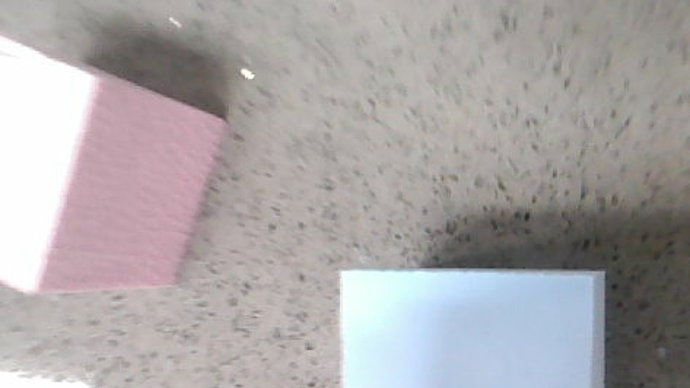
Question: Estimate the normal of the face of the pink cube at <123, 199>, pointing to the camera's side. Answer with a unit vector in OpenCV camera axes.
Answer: [0.87, 0.33, -0.37]

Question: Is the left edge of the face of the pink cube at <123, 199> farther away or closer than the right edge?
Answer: Closer.

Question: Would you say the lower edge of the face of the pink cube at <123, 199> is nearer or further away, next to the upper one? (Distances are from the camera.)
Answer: Further away.

